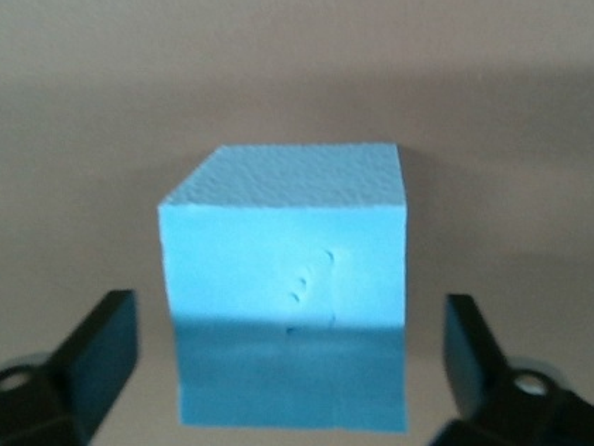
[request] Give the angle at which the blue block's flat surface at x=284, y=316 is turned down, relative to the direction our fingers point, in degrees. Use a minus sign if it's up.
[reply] 1
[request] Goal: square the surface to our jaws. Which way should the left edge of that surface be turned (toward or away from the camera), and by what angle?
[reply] turn it 5° toward the camera
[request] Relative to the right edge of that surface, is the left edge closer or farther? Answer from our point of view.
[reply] farther
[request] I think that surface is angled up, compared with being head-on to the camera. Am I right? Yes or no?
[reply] no
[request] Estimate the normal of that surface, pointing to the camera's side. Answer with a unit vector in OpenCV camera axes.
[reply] (-0.14, 0.34, -0.93)
